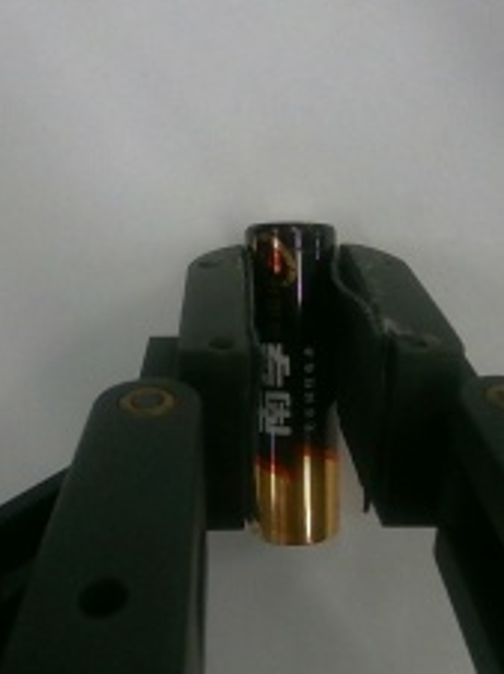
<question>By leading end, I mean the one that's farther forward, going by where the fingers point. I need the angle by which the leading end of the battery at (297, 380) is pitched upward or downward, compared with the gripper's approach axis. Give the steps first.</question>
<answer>Ends: upper (289, 223); lower (304, 544)
Axis, lower to upper (right, down, forward): (-0.05, -1.00, -0.04)
Fingers: (-0.02, -0.34, 0.94)
Result: 73° up</answer>
